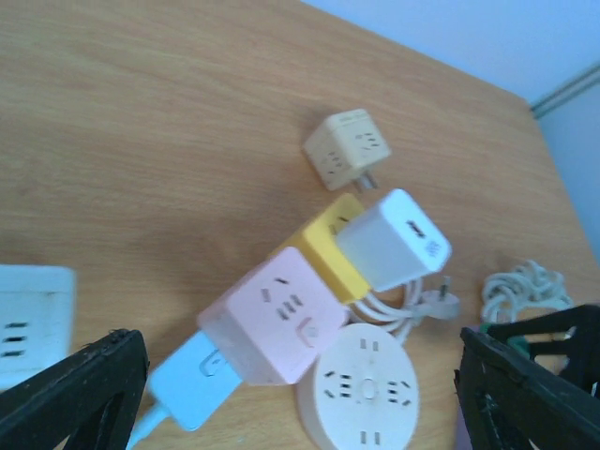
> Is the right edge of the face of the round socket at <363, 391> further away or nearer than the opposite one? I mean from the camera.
further away
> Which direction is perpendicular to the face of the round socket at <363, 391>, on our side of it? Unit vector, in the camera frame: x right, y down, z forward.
(0.48, -0.38, -0.79)
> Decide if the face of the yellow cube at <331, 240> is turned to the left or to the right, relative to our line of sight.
right
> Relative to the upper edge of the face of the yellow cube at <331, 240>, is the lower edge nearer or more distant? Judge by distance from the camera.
nearer
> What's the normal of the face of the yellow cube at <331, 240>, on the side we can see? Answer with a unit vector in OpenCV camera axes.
(0.48, -0.39, -0.79)
